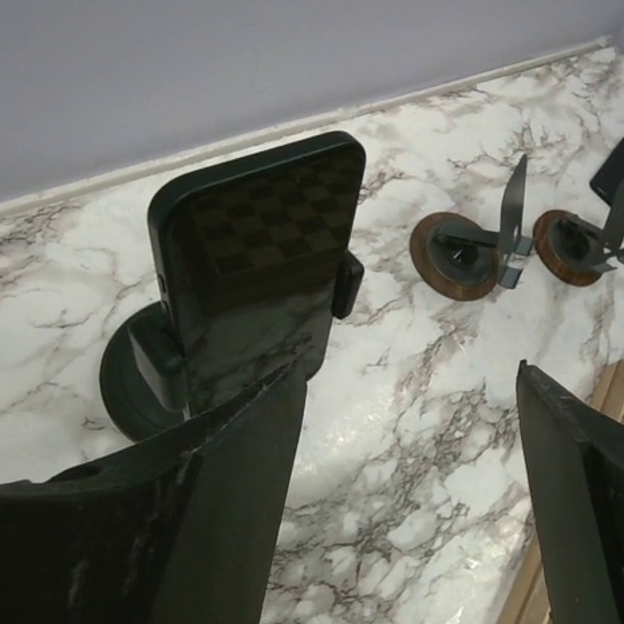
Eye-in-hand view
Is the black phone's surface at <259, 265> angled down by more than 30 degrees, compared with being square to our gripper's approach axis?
No
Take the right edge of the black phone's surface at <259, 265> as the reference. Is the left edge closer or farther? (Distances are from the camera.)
Closer
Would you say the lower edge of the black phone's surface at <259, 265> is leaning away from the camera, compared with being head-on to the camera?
Yes
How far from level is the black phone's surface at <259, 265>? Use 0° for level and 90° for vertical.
74 degrees
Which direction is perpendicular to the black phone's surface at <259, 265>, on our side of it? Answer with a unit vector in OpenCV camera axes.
[0.59, 0.66, -0.46]
